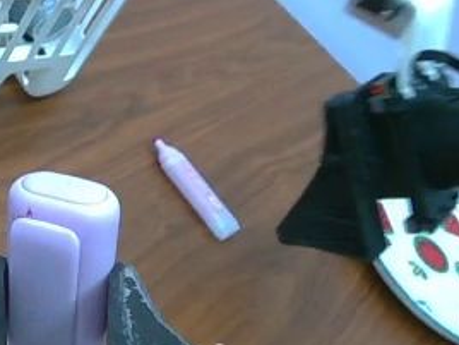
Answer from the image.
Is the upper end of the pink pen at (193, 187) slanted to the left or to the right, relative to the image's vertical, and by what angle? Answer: Left by 39°
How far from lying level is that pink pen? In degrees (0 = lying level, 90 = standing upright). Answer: 0°
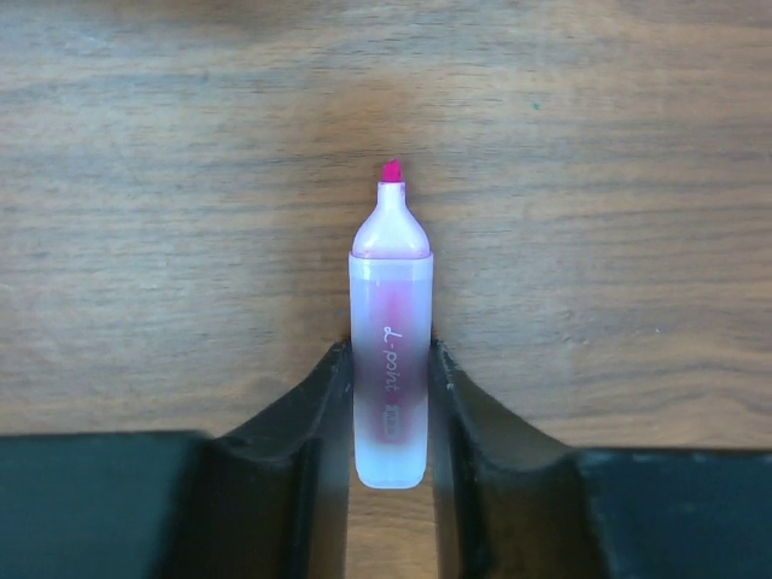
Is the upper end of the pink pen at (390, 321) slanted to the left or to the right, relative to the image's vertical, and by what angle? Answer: Right by 1°
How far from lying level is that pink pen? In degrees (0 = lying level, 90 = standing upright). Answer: 1°
